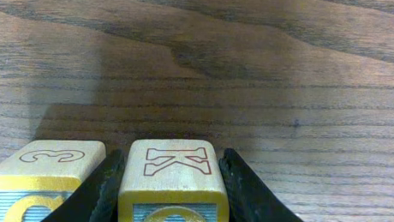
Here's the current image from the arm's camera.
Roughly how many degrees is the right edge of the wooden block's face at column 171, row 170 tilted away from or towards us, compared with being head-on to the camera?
0 degrees

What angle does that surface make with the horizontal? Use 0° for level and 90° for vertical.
81 degrees

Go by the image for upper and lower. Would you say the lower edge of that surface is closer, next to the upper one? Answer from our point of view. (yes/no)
yes

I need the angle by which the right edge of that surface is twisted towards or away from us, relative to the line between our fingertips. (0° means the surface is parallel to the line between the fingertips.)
towards by 1 degree

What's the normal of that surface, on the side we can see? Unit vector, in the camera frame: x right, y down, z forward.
(0.02, -0.93, -0.37)

